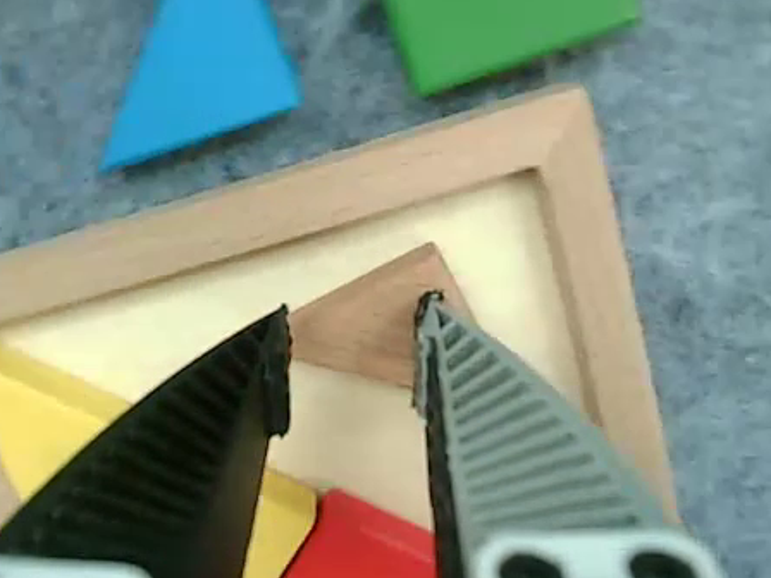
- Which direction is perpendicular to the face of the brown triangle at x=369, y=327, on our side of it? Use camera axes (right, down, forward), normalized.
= [-0.05, 0.36, -0.93]
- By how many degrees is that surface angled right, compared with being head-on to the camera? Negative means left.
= -4
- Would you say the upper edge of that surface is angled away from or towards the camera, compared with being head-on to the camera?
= Towards
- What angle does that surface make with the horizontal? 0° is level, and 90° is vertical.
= 6 degrees
